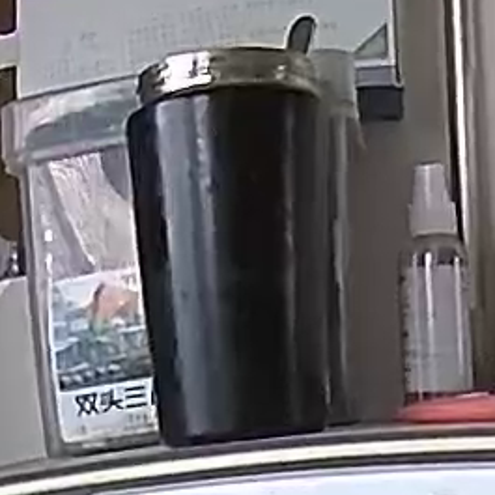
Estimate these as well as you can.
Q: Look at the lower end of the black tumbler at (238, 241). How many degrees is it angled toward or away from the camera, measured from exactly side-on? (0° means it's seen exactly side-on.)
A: Toward by 7°
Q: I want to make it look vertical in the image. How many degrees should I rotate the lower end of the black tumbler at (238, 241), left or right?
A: Turn it left by 1°
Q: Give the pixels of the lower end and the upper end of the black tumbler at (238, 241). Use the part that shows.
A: (244, 439) and (237, 47)
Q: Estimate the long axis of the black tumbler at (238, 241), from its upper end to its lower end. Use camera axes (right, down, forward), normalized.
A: (0.05, 0.99, -0.11)
